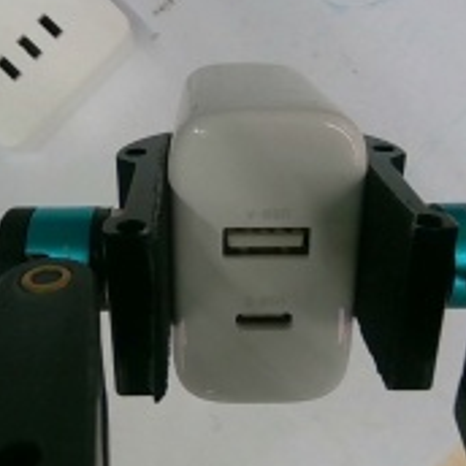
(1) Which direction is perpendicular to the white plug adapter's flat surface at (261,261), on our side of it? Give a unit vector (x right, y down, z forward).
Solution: (0.08, 0.35, -0.93)
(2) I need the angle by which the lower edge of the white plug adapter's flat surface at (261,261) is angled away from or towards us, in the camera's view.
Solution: 23° away from us.
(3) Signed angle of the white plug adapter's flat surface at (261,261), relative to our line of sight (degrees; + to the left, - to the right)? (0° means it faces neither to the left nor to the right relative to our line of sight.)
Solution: -8
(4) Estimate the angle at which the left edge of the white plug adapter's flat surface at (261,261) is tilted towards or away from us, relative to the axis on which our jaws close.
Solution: 1° towards us.
